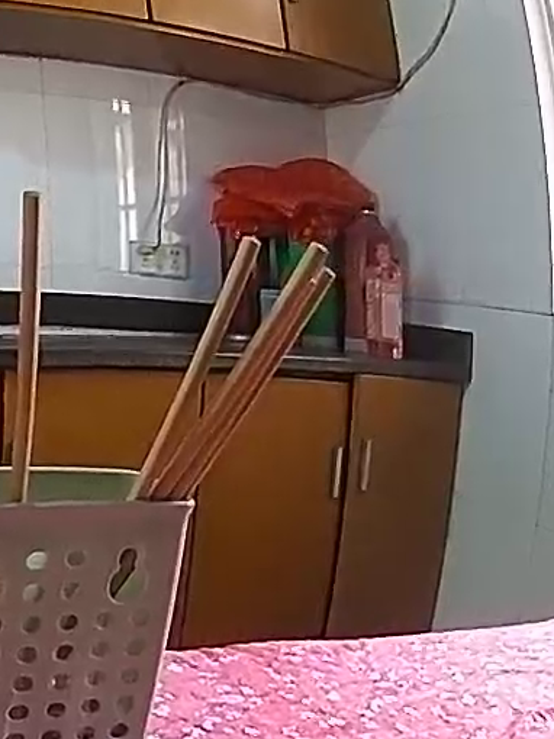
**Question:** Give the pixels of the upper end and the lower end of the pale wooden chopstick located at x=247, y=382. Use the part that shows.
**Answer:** x=327, y=251 and x=160, y=510

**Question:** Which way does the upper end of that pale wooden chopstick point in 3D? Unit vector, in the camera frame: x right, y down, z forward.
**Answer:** (0.57, -0.81, -0.14)

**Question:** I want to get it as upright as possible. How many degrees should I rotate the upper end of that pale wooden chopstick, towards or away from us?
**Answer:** turn it 7 degrees away from us

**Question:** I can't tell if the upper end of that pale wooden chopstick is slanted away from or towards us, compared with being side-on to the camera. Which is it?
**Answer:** towards us

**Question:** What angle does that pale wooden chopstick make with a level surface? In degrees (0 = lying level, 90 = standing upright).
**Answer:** 60 degrees

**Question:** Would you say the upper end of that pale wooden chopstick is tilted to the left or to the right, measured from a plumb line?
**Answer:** to the right

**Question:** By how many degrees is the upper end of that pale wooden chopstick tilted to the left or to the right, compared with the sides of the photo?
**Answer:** 33 degrees to the right

